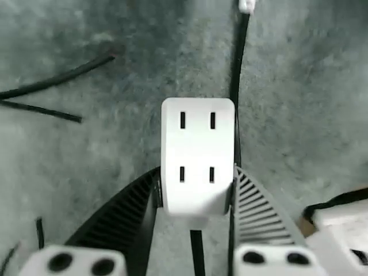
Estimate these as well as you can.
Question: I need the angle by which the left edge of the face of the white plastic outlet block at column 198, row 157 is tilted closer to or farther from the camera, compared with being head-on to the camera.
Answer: Farther by 5 degrees

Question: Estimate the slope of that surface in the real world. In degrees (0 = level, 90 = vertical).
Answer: 18 degrees

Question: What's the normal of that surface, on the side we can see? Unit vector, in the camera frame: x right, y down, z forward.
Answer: x=-0.14, y=0.06, z=-0.99

